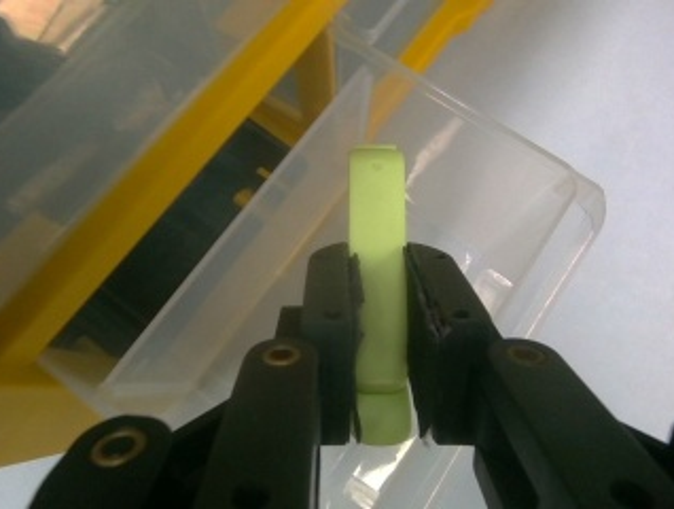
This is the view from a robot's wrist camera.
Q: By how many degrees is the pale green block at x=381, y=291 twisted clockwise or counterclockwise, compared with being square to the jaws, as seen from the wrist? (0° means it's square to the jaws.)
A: Counterclockwise by 1 deg.
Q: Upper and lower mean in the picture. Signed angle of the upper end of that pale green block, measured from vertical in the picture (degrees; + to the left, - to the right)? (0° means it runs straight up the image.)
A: 2
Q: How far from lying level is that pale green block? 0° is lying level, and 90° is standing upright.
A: 6 deg.
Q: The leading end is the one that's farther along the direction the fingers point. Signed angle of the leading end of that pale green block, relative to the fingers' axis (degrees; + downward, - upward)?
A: -62
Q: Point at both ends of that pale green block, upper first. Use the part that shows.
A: x=376, y=146 and x=385, y=444
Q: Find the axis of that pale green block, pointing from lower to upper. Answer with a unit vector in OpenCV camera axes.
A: x=-0.01, y=-0.99, z=0.16
